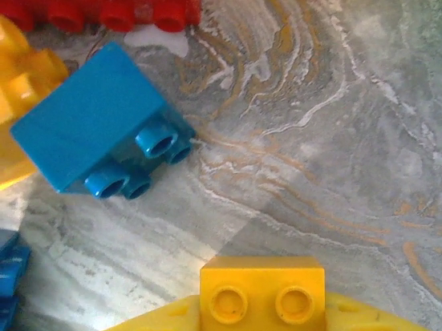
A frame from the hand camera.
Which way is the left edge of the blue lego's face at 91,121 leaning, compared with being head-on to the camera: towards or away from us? Away from us
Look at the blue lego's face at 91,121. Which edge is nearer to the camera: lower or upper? The lower edge
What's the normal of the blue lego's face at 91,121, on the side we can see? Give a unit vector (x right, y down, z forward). (-0.14, -0.11, -0.98)
